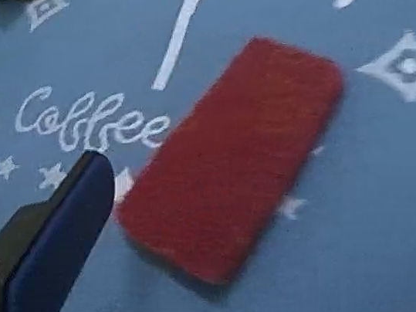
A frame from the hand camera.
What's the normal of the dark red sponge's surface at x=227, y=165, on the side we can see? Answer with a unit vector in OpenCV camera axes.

(-0.29, -0.48, -0.83)

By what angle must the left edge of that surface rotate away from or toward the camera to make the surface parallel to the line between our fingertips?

turn it 9° toward the camera

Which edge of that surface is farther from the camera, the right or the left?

left

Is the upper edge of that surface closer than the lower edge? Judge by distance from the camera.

no

